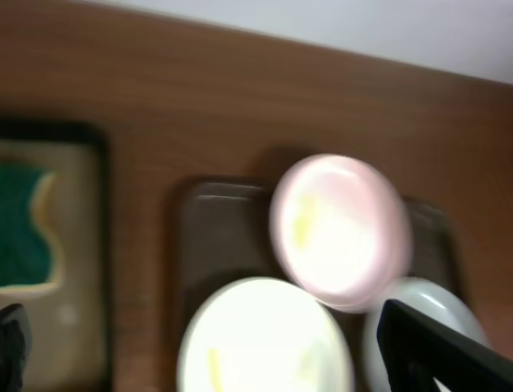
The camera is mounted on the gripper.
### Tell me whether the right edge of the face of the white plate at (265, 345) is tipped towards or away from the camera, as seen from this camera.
Away from the camera

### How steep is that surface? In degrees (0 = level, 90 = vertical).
2 deg

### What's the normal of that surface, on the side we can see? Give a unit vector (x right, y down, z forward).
x=0.43, y=-0.30, z=-0.85

